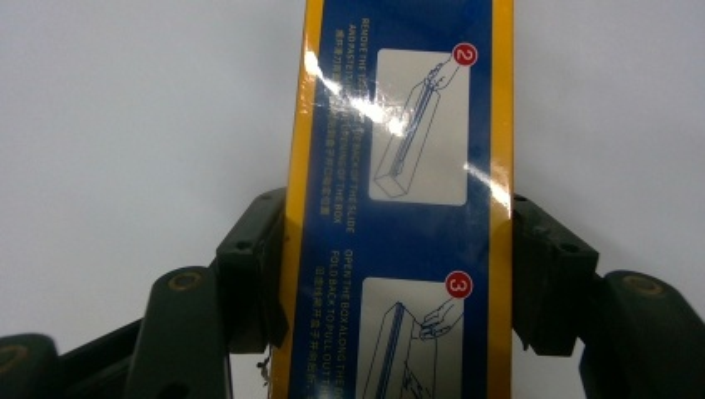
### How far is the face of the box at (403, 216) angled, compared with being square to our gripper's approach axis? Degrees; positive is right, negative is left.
-2

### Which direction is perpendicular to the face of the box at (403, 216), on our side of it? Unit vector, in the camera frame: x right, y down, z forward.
[-0.02, -0.12, -0.99]

